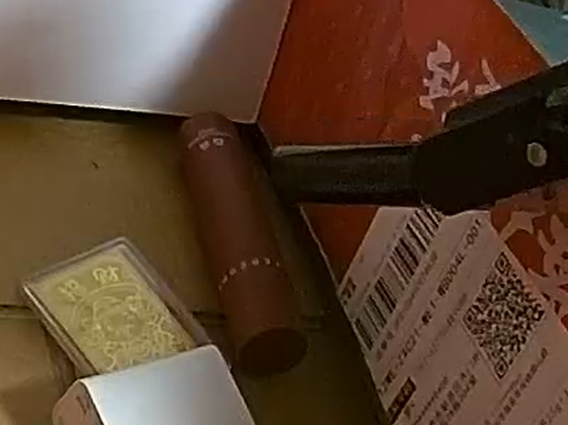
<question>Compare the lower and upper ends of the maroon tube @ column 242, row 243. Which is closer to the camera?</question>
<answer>the lower end</answer>
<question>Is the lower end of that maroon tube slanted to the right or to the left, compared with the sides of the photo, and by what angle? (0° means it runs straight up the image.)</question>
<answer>to the right by 17 degrees</answer>
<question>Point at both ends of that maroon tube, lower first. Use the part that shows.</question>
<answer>column 278, row 373 and column 200, row 115</answer>
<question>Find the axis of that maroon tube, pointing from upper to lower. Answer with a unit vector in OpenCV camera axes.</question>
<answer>[0.26, 0.74, -0.61]</answer>
